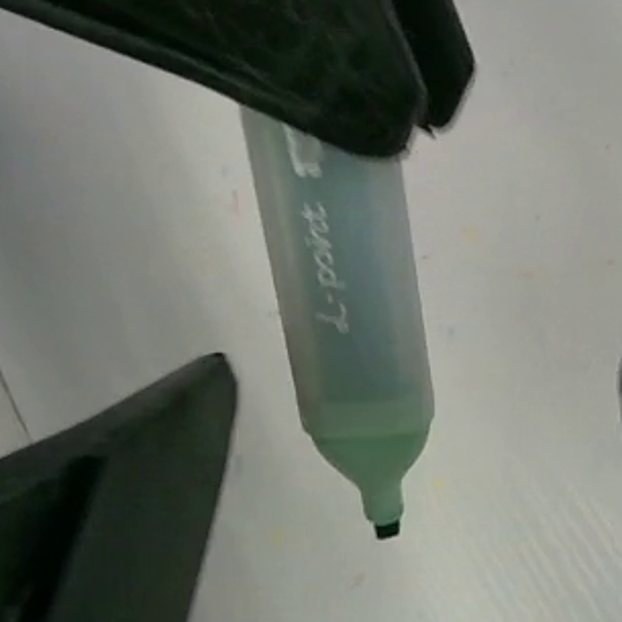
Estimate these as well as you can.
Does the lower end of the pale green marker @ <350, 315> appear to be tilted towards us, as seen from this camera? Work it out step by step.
Ends: lower <400, 534>; upper <302, 99>
Axis, upper to lower (right, down, forward): (0.22, 0.90, 0.39)
Result: no
